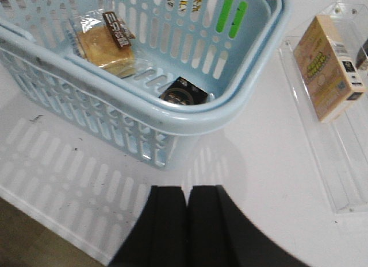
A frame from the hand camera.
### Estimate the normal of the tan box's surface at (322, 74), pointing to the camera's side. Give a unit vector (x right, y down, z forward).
x=-0.98, y=0.00, z=-0.18

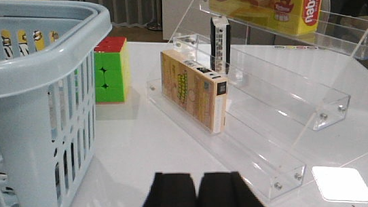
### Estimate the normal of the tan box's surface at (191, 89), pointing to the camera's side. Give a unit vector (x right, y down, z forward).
x=-0.86, y=0.20, z=-0.48

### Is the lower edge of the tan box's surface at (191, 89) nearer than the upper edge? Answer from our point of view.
No.

